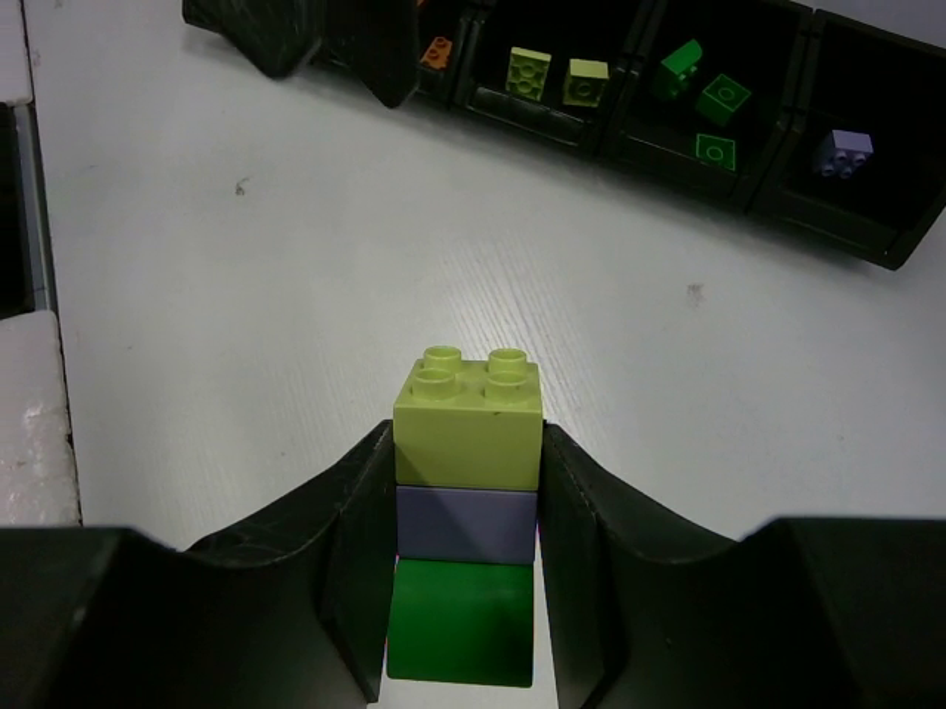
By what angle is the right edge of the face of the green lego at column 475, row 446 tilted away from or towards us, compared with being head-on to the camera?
towards us by 3 degrees
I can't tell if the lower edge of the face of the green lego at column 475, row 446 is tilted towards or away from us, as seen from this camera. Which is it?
away from us
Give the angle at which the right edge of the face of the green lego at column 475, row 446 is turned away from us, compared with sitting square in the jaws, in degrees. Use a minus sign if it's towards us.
-3
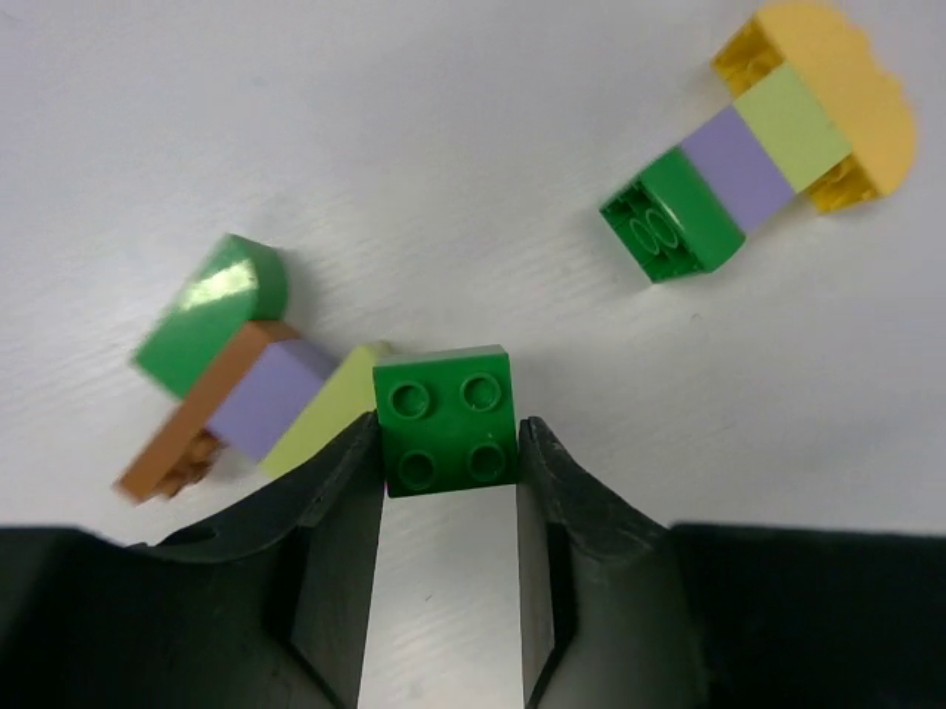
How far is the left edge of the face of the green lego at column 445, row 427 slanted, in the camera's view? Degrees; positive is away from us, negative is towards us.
-1
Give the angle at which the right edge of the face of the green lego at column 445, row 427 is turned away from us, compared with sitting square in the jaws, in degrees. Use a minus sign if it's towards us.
4
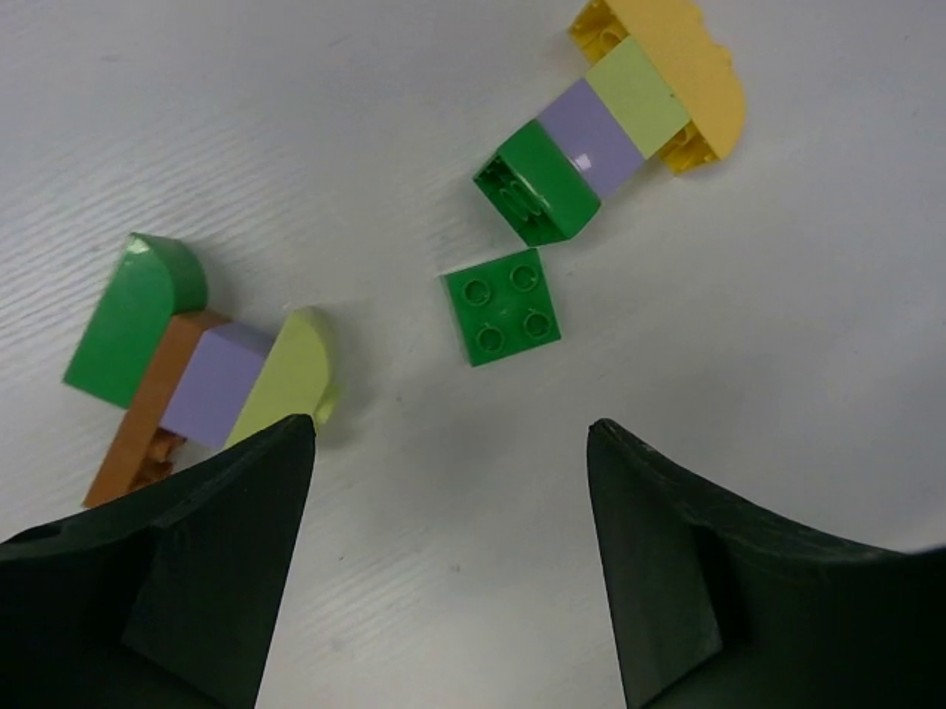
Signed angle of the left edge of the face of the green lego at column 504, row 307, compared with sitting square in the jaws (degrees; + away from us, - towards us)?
-7
